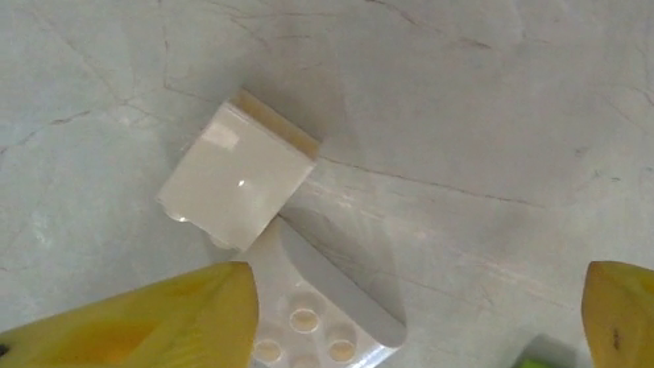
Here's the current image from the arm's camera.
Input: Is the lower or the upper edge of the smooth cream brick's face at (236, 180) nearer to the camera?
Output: the upper edge
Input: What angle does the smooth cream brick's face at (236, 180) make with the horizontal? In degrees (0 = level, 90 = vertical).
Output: 1°
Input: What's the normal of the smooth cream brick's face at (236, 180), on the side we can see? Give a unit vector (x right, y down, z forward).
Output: x=-0.09, y=0.44, z=-0.89
